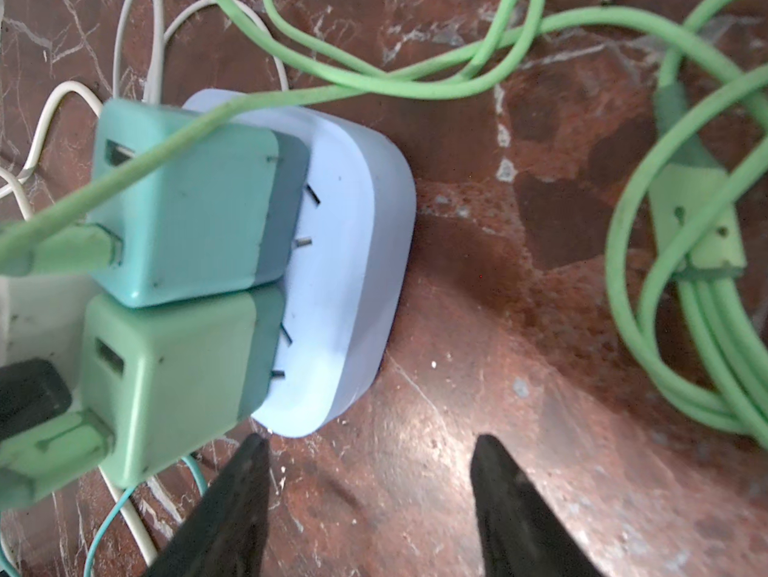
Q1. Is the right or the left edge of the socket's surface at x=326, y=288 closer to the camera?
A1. The right edge

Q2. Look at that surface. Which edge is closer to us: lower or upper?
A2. The upper edge

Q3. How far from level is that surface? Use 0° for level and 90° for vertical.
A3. 7 deg

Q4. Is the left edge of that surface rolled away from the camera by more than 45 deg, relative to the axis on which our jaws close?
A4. No

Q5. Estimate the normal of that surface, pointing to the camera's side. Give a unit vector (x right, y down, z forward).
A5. x=-0.41, y=0.22, z=-0.88

